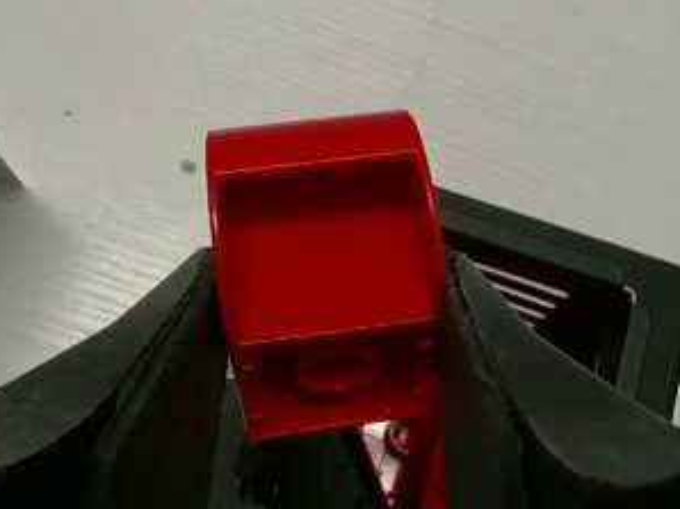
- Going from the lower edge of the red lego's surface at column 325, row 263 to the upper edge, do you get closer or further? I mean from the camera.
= Further.
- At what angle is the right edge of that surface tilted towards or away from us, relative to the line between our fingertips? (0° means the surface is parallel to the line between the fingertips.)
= Away from us by 5 deg.
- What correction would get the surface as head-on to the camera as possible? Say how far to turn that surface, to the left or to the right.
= Turn it to the left by 2 deg.
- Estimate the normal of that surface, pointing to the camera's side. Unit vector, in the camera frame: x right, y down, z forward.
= (0.05, -0.19, -0.98)
